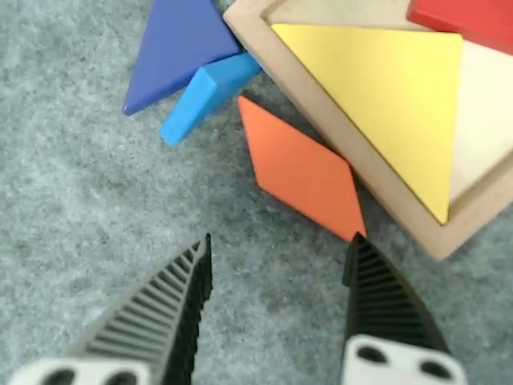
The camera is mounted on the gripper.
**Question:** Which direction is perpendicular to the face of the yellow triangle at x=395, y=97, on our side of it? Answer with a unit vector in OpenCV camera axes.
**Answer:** [-0.02, 0.06, -1.00]

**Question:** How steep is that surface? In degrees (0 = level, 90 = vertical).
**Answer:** 1 degree.

